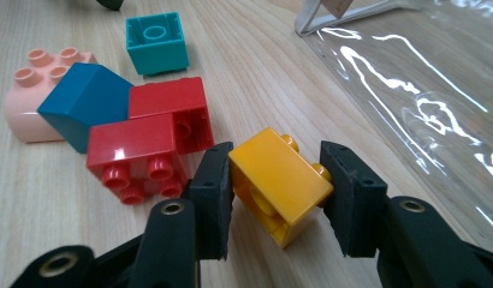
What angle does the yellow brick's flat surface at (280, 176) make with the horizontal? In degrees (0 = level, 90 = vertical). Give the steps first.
Normal (right, down, forward): (0.00, -0.53, -0.85)
Up: (-0.02, -0.56, -0.83)
Result: 2 degrees
